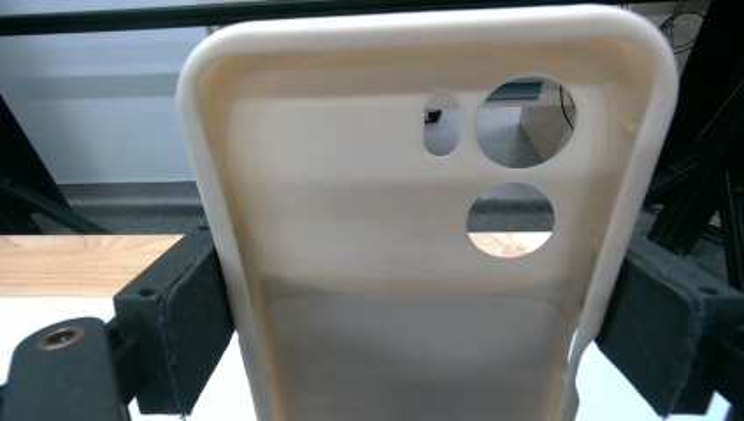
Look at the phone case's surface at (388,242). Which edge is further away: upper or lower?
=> The lower edge.
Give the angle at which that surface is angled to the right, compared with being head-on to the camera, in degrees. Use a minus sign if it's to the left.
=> -1
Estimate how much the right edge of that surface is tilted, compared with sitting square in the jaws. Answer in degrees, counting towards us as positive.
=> 3
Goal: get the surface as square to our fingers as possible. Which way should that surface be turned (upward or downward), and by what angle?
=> Turn it upward by 8°.
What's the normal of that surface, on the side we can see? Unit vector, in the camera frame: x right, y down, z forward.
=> (-0.05, 0.42, -0.91)
